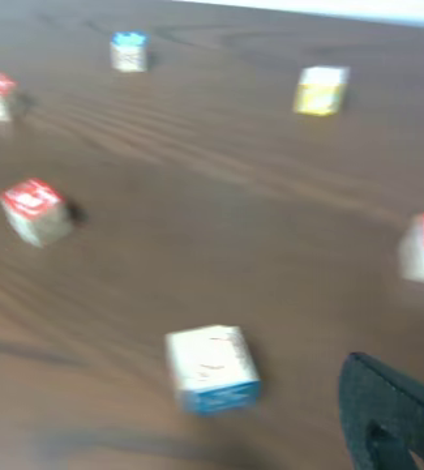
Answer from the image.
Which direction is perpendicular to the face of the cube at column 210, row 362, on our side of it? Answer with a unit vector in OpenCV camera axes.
x=0.02, y=-0.66, z=-0.75
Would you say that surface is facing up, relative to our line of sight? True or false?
true
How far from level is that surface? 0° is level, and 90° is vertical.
2 degrees
